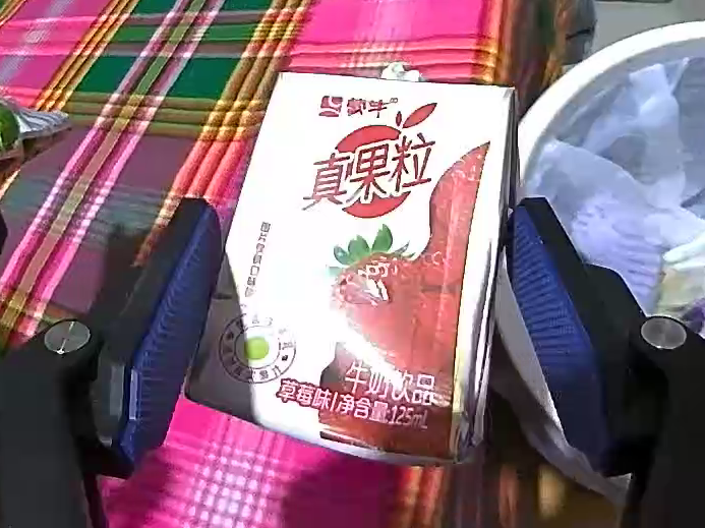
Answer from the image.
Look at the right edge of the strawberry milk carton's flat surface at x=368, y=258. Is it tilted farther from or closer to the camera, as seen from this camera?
Closer
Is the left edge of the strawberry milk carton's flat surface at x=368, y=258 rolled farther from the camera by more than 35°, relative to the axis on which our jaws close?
No
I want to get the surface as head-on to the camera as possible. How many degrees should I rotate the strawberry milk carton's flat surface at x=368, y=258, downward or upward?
Turn it 14° down
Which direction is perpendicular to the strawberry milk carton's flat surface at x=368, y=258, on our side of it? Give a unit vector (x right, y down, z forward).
(-0.27, -0.23, -0.94)
